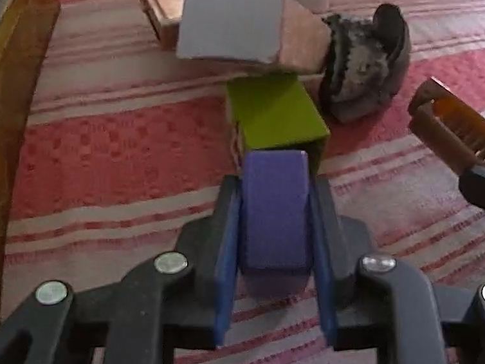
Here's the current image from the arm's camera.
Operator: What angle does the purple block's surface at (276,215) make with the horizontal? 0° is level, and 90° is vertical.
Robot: 17°.
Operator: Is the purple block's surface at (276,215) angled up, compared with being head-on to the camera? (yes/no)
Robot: Yes.
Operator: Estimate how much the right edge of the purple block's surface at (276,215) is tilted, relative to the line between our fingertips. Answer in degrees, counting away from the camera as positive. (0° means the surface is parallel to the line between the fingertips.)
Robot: 1
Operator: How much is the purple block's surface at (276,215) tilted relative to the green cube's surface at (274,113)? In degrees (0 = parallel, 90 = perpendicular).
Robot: 15°.
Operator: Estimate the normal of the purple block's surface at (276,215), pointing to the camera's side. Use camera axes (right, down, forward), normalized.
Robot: [-0.04, -0.31, -0.95]
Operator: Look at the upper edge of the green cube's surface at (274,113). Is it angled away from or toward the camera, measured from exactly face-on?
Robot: Away from the camera.
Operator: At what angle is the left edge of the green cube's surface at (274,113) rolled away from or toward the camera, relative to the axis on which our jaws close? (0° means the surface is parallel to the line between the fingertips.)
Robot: Toward the camera by 6°.
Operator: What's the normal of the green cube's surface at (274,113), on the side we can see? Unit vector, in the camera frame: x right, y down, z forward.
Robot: [0.06, -0.53, -0.85]
